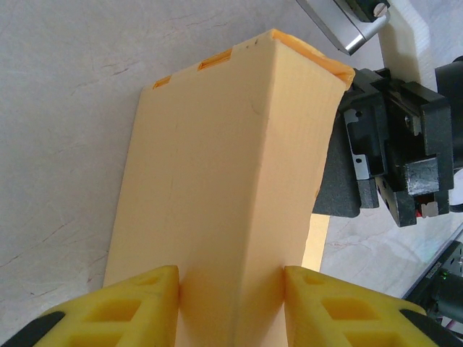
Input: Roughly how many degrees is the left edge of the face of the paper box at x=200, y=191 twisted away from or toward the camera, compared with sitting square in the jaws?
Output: 50° away.
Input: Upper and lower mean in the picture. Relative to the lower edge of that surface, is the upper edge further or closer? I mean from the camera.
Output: Further.
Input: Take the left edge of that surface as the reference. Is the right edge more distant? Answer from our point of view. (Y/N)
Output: N
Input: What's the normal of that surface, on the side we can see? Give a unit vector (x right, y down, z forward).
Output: (-0.76, -0.12, -0.64)
